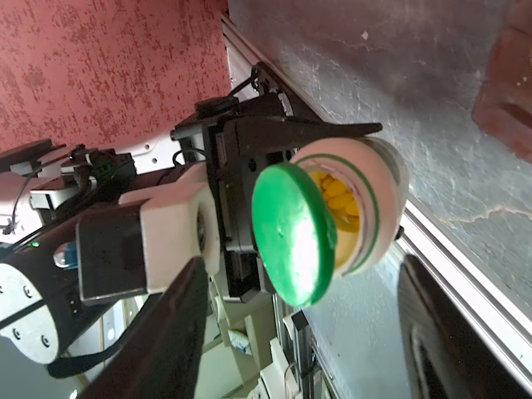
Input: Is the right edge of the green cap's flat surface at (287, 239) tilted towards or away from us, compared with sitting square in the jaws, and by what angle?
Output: 49 degrees towards us.
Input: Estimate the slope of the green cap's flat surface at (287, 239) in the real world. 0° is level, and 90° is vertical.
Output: 21 degrees.
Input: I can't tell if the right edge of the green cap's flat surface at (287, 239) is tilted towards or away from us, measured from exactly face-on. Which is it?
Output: Towards us.
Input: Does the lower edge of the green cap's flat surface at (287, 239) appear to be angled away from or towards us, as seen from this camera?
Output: Away from us.
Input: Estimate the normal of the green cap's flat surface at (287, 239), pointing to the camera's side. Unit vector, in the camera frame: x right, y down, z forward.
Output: [-0.80, 0.24, -0.55]
